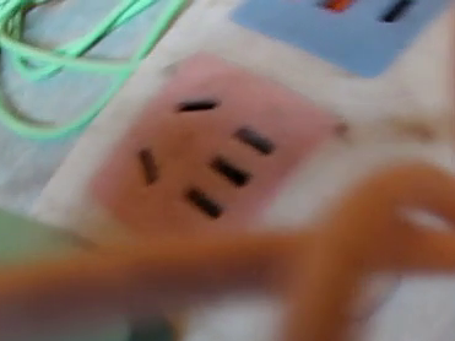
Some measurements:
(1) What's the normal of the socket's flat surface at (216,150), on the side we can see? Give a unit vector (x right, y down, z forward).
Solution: x=-0.32, y=-0.46, z=-0.83
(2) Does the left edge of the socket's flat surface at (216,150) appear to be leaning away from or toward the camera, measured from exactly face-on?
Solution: Away.
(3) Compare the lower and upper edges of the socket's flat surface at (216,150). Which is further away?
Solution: Upper.
